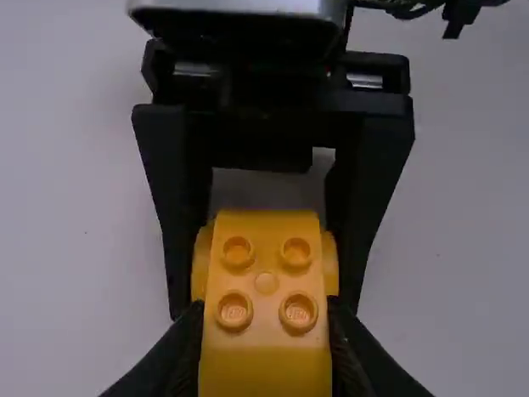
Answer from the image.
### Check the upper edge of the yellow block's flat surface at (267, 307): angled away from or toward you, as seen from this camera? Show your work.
Normal (right, down, forward): [0.00, -0.61, -0.79]
Result: away

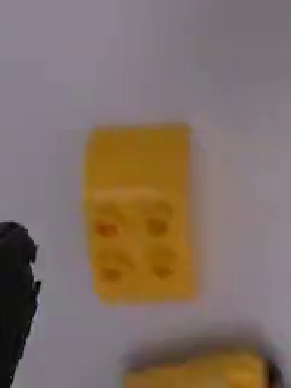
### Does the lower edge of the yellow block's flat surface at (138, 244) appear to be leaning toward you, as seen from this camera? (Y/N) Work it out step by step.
Normal (right, down, forward): [-0.14, 0.47, -0.87]
Result: N

